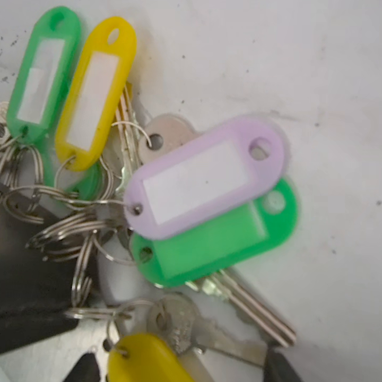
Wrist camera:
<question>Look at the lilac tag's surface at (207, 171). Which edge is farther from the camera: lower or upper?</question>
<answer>upper</answer>
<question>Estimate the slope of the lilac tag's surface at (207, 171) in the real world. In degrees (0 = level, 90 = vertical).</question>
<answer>13°</answer>
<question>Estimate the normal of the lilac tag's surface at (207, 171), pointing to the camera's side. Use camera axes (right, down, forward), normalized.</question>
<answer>(-0.23, -0.28, -0.93)</answer>
